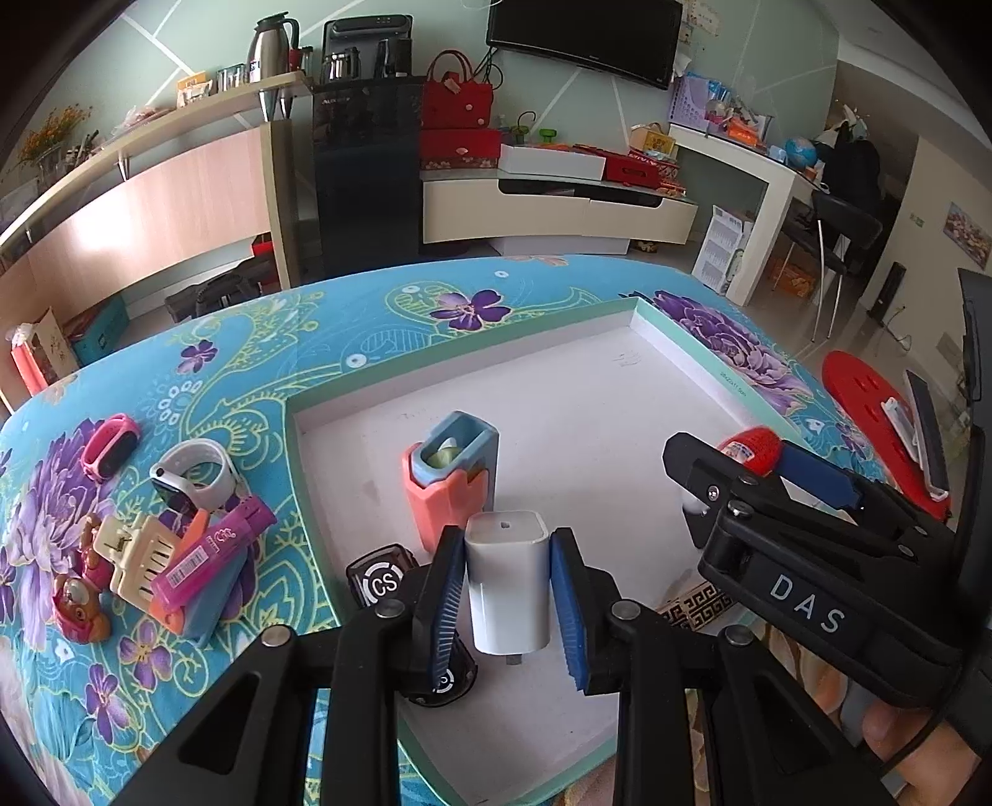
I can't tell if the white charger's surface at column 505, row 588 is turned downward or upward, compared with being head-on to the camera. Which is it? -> down
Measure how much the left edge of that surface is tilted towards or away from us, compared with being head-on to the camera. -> 1° away
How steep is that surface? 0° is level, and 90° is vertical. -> 51°
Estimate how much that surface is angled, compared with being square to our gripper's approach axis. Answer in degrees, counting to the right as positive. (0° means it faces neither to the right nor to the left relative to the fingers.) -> -2
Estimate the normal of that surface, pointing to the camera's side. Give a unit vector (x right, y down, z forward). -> x=-0.04, y=0.11, z=-0.99
